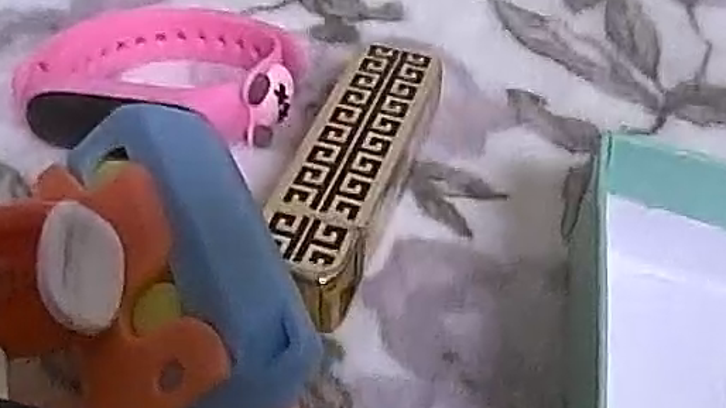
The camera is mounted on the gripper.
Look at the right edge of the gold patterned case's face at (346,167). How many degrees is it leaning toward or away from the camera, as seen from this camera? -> away from the camera by 2 deg
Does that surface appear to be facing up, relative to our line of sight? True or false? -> true
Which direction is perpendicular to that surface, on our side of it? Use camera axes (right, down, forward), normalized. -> [0.04, -0.73, -0.68]
